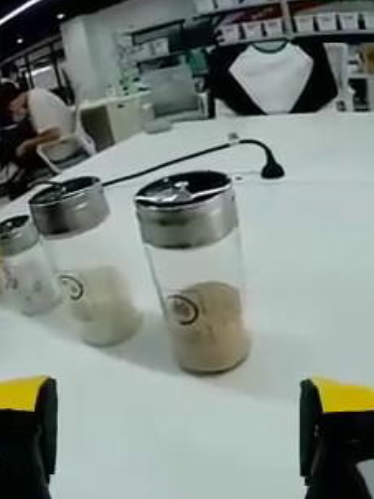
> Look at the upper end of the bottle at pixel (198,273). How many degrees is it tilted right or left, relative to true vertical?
2° right
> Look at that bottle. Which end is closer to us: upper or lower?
Upper
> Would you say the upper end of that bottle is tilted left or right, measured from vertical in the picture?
Left
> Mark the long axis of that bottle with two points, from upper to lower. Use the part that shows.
(182,173) and (213,372)
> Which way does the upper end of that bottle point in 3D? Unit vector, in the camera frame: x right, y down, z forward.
(-0.15, -0.86, -0.48)
